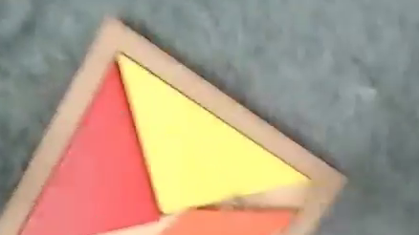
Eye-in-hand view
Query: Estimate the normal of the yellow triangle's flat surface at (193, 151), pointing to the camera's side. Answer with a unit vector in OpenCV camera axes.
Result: x=-0.01, y=0.01, z=-1.00
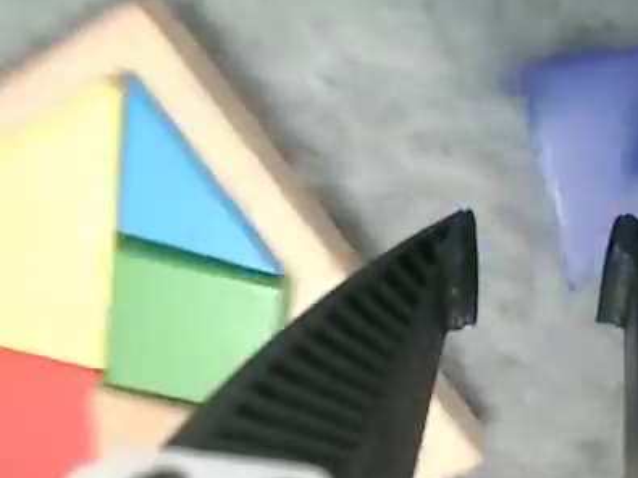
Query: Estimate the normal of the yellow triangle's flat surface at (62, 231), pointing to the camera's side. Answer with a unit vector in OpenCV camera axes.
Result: x=-0.28, y=0.50, z=-0.82
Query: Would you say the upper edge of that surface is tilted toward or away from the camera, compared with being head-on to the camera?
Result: Toward.
